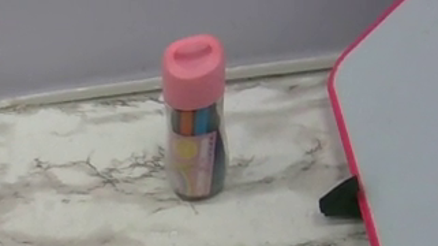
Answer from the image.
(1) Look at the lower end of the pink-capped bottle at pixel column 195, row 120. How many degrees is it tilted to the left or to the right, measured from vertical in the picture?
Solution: Right by 3°.
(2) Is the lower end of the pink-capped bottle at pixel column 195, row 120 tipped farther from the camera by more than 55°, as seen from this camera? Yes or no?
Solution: No.
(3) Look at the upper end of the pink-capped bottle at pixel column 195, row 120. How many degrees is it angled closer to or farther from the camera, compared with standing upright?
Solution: Farther by 1°.
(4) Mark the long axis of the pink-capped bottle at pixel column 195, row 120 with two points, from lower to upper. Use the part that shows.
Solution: column 199, row 199 and column 190, row 37
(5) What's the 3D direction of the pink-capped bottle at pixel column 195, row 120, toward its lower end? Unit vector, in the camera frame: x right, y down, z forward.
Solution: (0.05, 0.78, 0.62)
